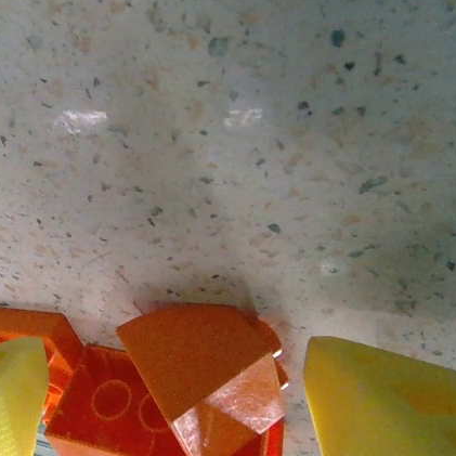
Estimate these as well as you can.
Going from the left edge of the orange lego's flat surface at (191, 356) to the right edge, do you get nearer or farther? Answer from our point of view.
Nearer.

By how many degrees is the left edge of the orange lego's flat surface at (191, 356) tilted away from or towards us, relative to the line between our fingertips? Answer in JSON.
{"direction": "away", "degrees": 15}

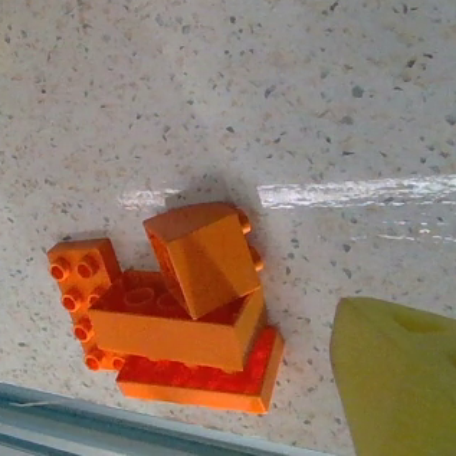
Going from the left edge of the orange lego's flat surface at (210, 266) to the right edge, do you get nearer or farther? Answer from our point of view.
Farther.

